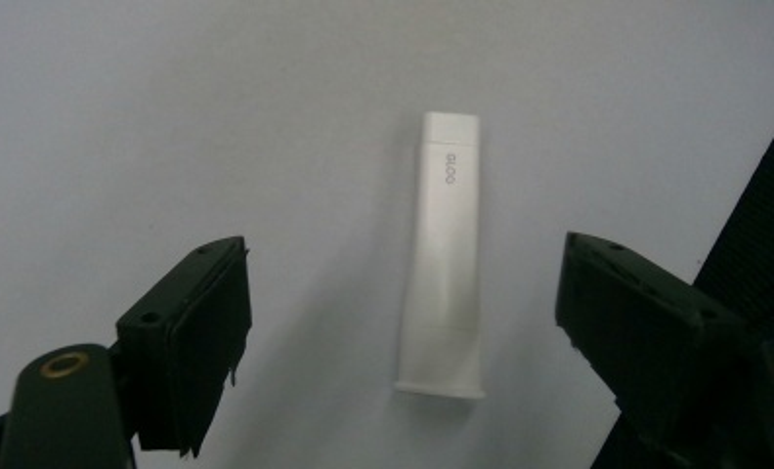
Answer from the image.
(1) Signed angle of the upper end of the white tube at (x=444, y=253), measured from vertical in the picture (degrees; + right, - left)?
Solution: 3
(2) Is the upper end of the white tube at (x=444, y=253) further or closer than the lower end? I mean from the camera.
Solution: further
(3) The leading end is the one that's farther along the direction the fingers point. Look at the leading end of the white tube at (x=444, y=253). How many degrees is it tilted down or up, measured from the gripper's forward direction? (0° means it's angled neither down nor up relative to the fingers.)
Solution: up by 55 deg
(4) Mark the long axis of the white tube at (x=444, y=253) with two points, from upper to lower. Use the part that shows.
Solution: (x=451, y=114) and (x=436, y=394)
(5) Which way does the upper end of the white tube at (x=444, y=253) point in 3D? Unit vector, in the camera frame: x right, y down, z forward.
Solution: x=0.09, y=-0.95, z=0.30
